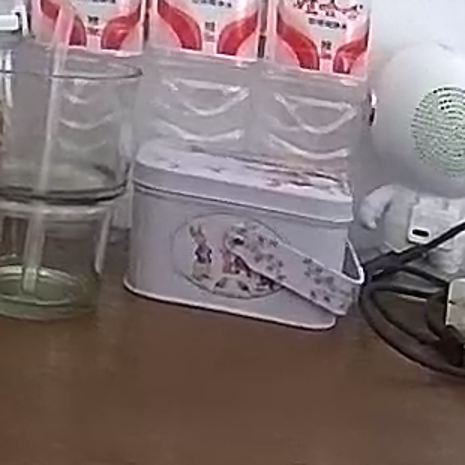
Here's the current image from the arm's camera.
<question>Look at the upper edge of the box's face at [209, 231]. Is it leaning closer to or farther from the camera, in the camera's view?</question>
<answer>Closer to the camera</answer>
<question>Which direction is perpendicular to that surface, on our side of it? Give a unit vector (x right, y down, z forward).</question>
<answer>[0.00, 0.22, -0.98]</answer>
